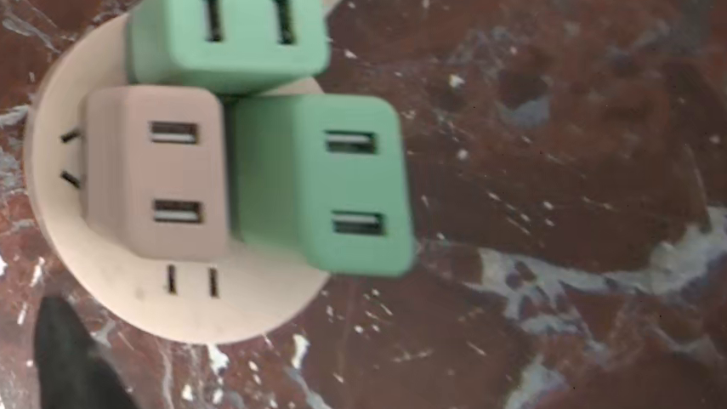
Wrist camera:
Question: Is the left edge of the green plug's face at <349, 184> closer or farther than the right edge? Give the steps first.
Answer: Normal (right, down, forward): (0.54, 0.07, -0.84)
Result: Closer.

